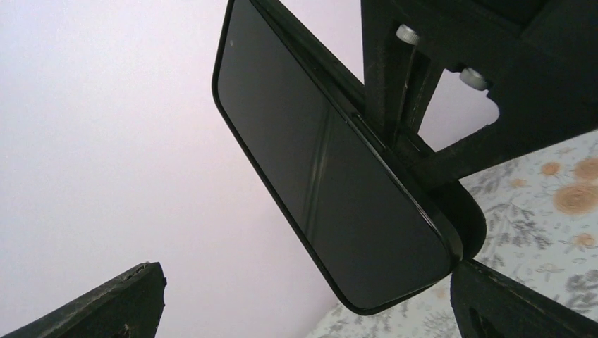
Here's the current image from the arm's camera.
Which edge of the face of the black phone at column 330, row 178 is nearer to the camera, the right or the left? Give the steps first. Normal (right, down, forward): (-0.77, 0.29, -0.57)
Result: right
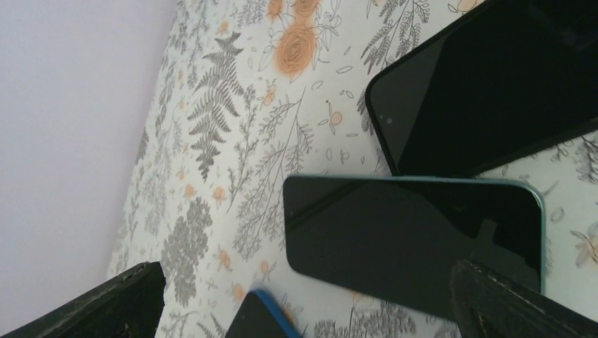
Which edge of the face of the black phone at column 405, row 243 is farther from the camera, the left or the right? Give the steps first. Normal (right, down, forward): (-0.68, -0.03, -0.73)
Result: left
